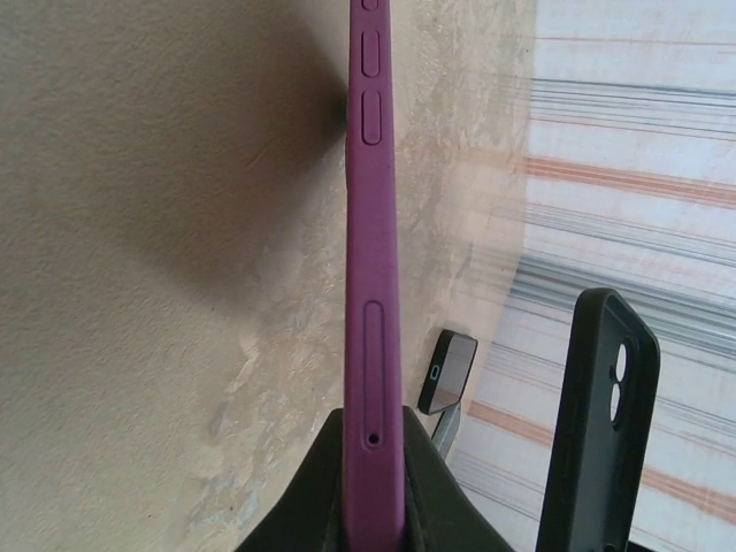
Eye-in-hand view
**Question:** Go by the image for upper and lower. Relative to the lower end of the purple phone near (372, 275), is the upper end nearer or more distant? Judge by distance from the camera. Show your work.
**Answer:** Ends: upper (369, 0); lower (375, 551)
Axis, lower to upper (right, down, forward): [-0.01, -0.95, 0.32]
Result: More distant

